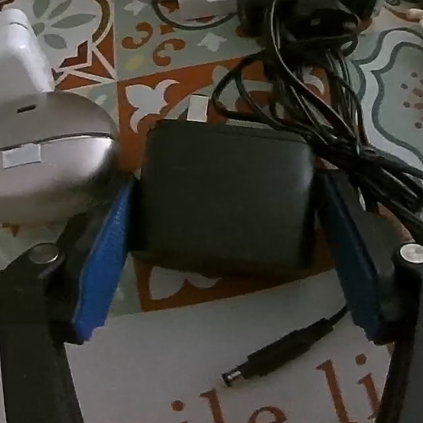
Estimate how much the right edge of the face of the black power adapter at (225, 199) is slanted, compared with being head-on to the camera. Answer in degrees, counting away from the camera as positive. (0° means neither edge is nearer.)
-1
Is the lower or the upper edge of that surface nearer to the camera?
the lower edge
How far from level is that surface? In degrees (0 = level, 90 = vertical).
11 degrees
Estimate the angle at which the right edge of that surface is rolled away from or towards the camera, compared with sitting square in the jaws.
towards the camera by 1 degree
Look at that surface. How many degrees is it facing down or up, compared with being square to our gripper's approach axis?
up by 45 degrees
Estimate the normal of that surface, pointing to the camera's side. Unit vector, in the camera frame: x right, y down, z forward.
[-0.04, -0.18, -0.98]
